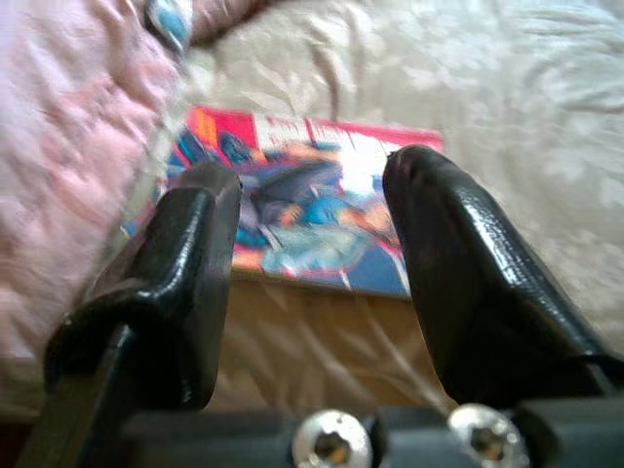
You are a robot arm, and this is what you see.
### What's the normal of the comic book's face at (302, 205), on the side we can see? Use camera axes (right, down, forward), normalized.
[0.04, -0.56, -0.83]

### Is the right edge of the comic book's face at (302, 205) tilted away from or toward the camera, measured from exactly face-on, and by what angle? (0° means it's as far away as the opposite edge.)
1° away.

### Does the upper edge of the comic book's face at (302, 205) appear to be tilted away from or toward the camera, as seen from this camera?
Away.

